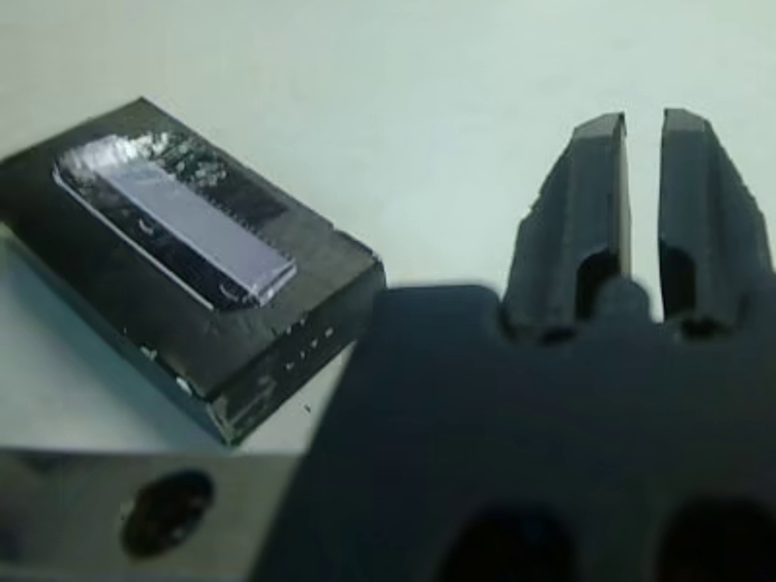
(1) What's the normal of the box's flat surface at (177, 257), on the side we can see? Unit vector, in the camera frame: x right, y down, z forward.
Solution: x=-0.10, y=-0.56, z=-0.82
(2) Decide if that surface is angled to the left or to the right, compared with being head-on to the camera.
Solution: Left
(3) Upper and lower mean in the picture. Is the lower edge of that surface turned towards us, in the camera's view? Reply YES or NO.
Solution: YES
